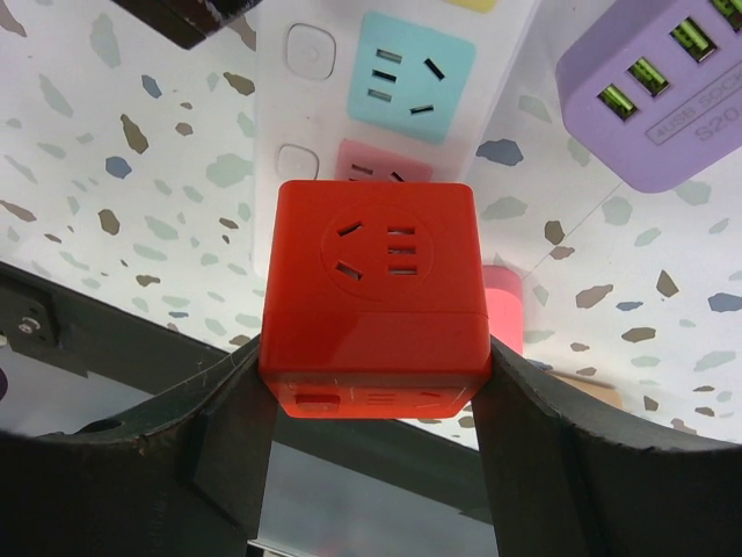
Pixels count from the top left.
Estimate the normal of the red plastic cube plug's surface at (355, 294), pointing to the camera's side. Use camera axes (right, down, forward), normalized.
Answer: [0.02, -0.43, -0.90]
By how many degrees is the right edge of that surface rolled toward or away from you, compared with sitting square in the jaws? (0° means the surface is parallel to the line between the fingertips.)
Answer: 2 degrees away
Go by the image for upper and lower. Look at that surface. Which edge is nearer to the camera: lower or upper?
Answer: lower
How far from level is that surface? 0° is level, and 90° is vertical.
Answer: 71 degrees
